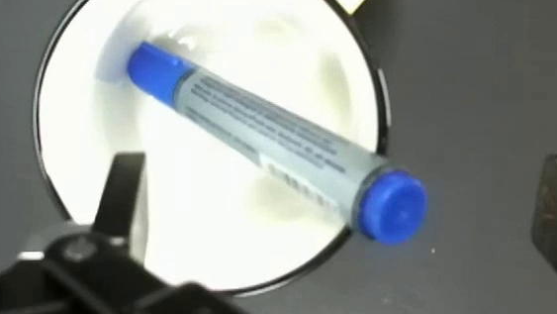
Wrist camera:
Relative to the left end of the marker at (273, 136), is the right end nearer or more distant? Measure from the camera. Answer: nearer
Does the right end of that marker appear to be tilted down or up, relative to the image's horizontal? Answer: down
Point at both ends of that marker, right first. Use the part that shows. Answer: (420, 224) and (133, 52)
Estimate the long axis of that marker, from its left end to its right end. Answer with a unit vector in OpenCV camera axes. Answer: x=0.61, y=0.38, z=-0.70
